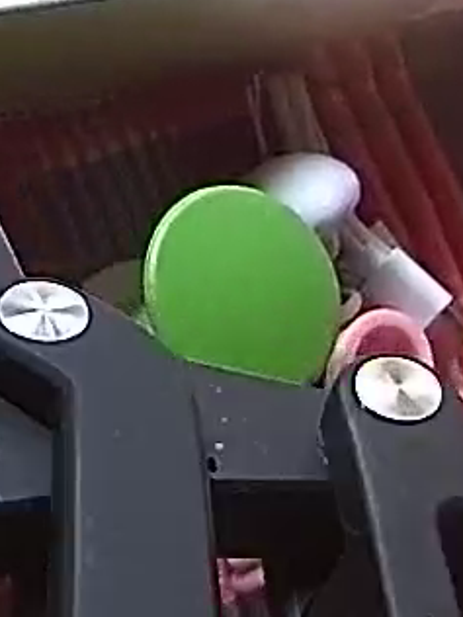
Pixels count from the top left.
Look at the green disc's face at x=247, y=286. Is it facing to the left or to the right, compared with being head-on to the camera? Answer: to the right
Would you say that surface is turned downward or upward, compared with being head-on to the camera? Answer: upward
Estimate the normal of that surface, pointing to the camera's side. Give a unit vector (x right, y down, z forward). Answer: (0.52, -0.34, -0.78)
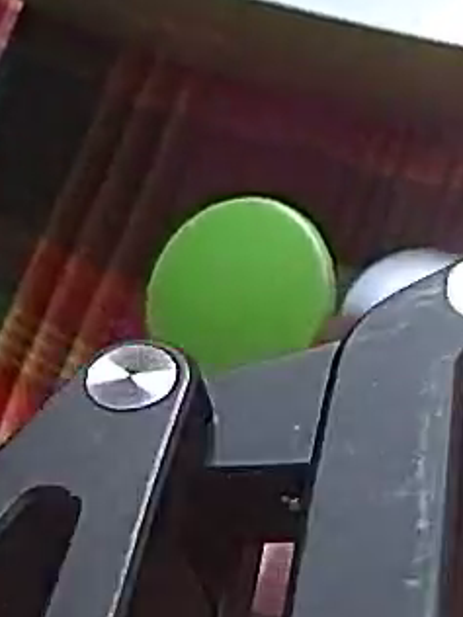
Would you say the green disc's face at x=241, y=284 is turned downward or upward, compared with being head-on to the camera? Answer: upward
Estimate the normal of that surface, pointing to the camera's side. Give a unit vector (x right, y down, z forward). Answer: (-0.52, -0.35, -0.78)
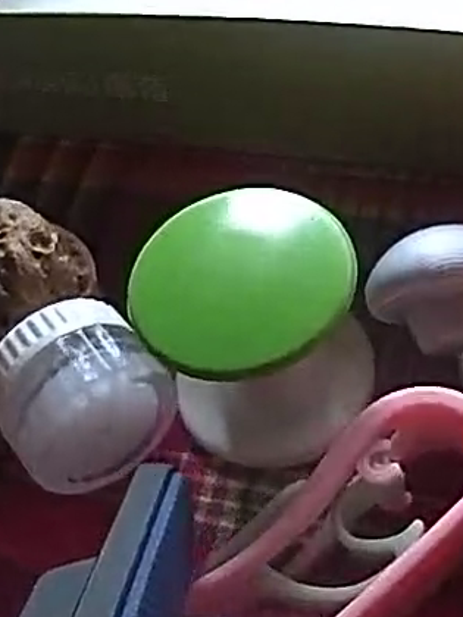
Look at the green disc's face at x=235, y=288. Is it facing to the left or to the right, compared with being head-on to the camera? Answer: to the left
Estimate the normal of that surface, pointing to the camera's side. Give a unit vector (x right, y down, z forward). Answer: (-0.24, -0.56, -0.80)
